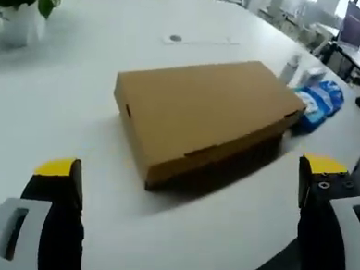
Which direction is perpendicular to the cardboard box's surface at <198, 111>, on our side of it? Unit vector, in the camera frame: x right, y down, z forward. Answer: x=0.18, y=-0.55, z=-0.82
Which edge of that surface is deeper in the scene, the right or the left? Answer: The right edge.
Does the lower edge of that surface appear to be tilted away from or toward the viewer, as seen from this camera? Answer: Toward the viewer.
